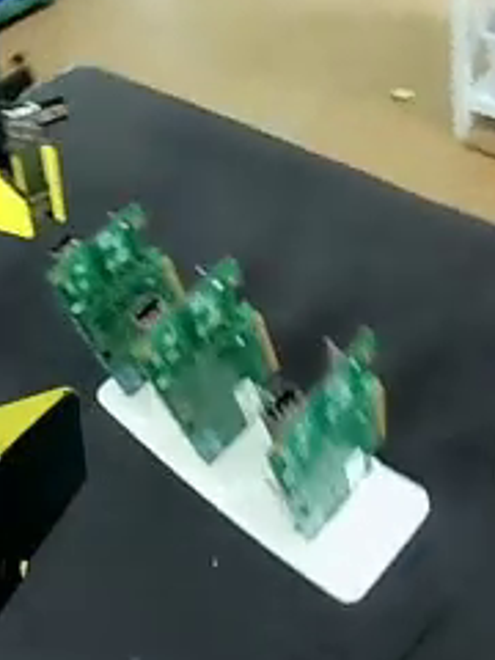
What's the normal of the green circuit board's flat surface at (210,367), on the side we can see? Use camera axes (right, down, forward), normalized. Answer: (0.68, 0.47, -0.56)
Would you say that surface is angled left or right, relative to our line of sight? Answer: Right.
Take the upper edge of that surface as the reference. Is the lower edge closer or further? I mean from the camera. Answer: Further.
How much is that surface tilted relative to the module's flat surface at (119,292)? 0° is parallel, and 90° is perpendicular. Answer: 3 degrees.
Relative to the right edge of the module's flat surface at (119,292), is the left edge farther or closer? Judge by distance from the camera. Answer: Closer.
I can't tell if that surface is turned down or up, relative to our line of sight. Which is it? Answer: Down.
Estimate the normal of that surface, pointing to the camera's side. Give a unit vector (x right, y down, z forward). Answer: (0.72, 0.43, -0.54)
